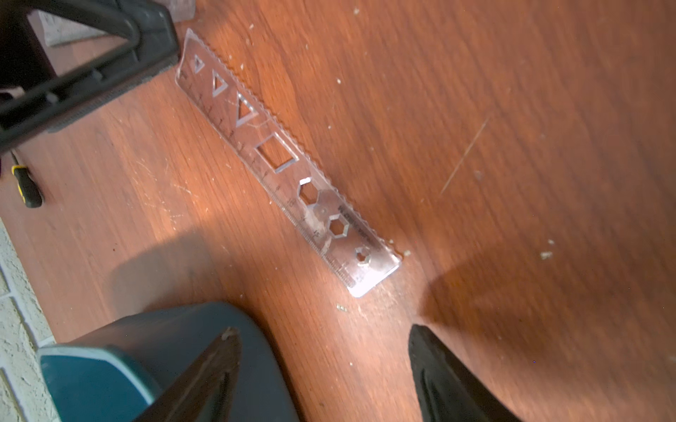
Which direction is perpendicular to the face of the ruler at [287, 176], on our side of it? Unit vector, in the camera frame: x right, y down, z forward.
(-0.41, 0.22, -0.88)

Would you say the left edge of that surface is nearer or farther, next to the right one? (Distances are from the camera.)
farther

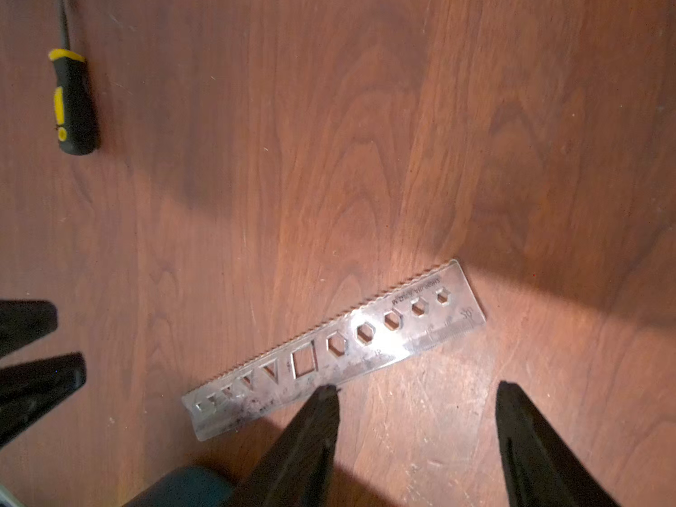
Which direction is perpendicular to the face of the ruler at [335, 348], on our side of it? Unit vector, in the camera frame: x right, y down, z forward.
(-0.53, 0.19, -0.82)

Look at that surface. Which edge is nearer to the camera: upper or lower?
upper

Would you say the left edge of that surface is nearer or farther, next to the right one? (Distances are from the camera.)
farther

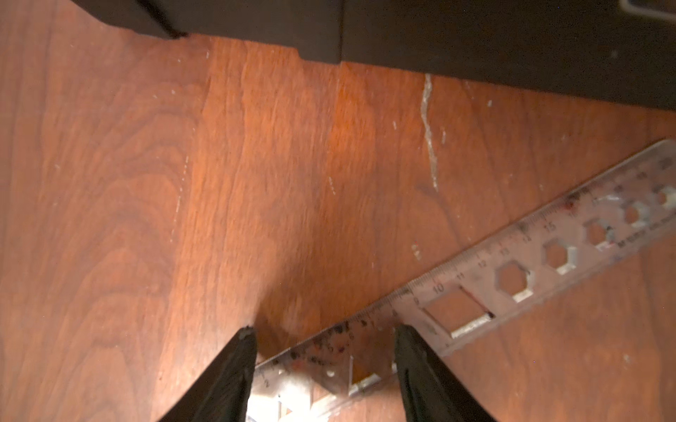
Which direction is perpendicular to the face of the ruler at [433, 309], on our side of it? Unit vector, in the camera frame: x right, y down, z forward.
(0.01, -0.01, -1.00)

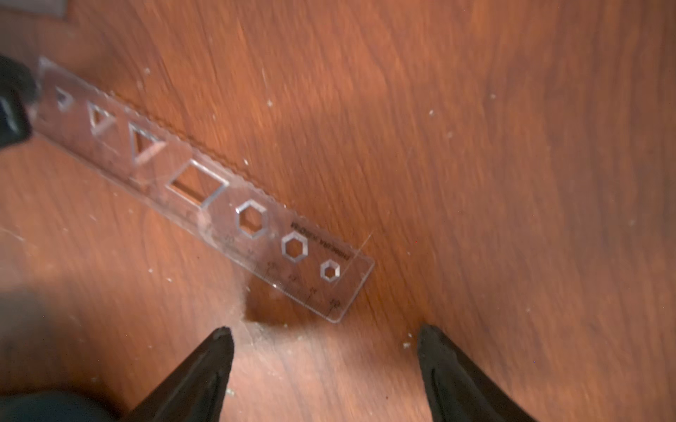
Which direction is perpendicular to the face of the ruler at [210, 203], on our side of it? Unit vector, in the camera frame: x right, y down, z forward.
(-0.07, 0.15, -0.99)

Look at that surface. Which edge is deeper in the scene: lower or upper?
lower

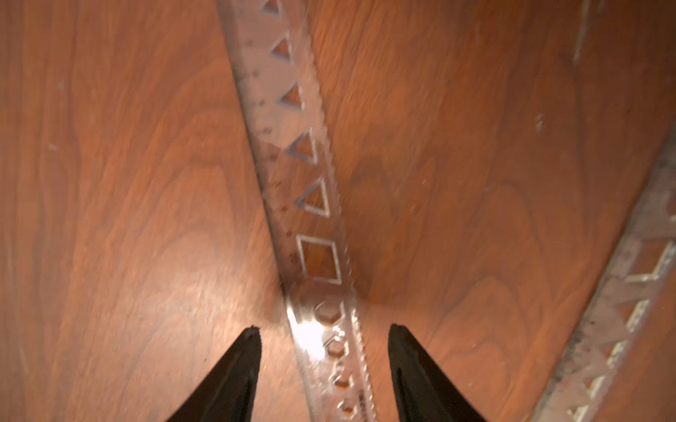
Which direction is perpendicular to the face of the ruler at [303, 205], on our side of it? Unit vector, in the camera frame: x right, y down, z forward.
(0.11, 0.19, -0.98)

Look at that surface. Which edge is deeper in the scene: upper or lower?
lower

